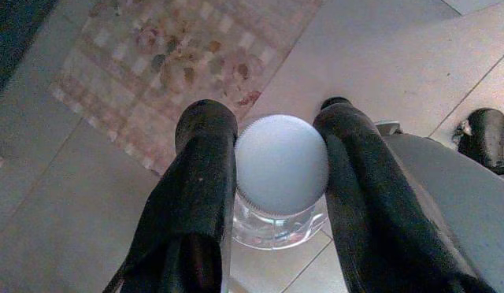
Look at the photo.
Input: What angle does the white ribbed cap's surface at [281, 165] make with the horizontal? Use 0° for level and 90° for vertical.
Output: 26 degrees
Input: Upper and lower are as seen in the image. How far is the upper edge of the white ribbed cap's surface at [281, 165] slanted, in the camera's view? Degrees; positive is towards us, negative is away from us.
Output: -7
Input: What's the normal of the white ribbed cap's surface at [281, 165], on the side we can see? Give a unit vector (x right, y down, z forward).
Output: (0.04, -0.17, -0.98)
